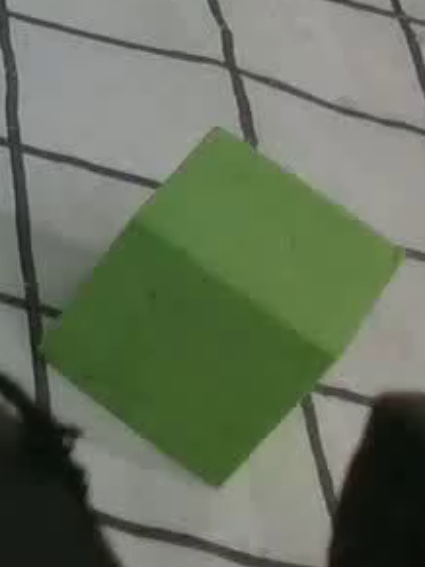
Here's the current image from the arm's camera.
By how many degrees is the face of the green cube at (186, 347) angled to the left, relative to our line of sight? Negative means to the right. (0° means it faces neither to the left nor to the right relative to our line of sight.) 21
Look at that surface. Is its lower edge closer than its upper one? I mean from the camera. No.
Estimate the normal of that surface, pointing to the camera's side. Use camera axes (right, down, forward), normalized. [-0.30, 0.44, -0.85]
